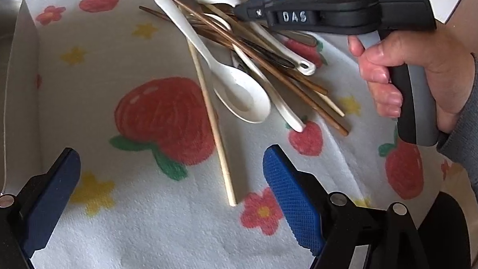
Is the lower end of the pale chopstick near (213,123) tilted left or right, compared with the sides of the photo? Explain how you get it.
Ends: lower (234,206); upper (190,40)
Result: Right
